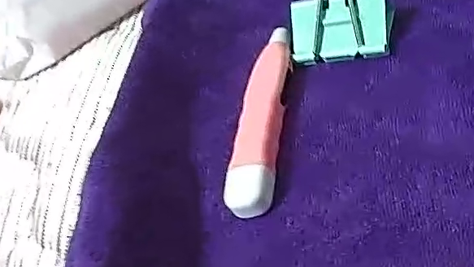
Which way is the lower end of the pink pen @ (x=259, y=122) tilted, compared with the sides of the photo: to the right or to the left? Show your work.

Ends: lower (x=244, y=218); upper (x=281, y=26)
Result: left

